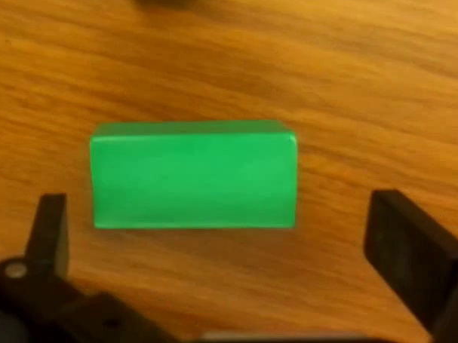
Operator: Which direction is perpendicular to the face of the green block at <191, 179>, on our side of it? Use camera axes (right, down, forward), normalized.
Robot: [0.08, 0.25, -0.96]
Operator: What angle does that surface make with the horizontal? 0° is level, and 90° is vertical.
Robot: 1 deg
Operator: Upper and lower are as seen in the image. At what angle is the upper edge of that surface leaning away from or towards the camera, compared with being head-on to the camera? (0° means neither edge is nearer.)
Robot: 15 deg towards the camera
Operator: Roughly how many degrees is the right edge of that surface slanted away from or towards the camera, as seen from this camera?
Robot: 1 deg away from the camera
